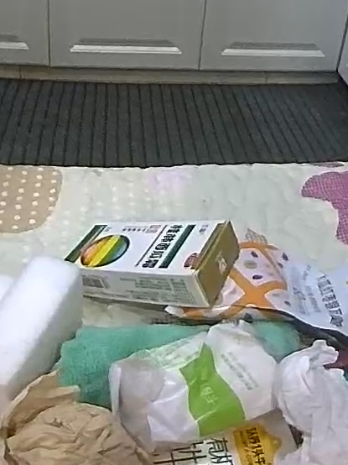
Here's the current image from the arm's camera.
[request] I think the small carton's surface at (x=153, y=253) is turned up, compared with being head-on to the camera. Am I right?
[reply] Yep
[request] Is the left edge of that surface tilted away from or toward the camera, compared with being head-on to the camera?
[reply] Away from the camera
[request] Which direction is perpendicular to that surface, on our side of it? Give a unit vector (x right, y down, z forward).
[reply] [-0.35, -0.77, -0.53]
